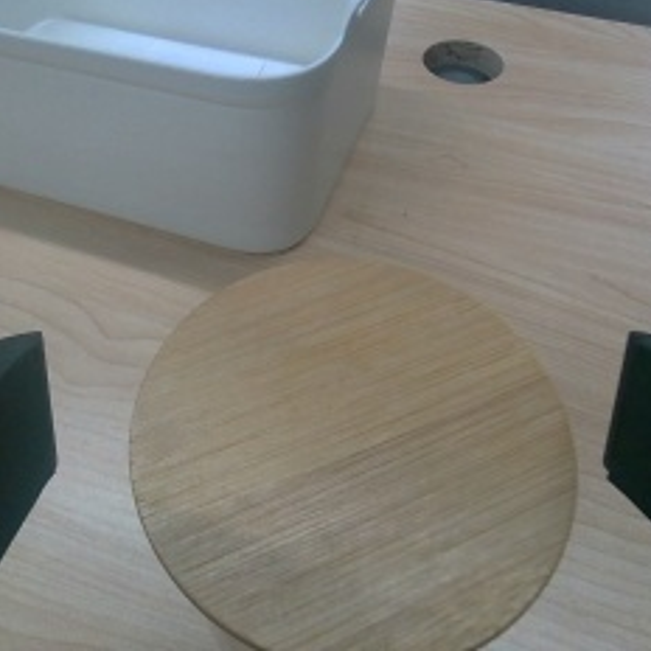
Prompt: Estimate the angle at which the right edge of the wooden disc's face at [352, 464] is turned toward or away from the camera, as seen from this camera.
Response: 5° away from the camera

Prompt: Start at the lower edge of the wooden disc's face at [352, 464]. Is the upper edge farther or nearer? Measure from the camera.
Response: farther

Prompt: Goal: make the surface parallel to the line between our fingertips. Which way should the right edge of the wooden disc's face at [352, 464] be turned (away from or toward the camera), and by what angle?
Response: turn it 2° away from the camera

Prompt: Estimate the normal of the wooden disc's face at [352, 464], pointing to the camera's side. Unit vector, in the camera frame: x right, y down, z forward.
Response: (0.04, -0.57, -0.82)

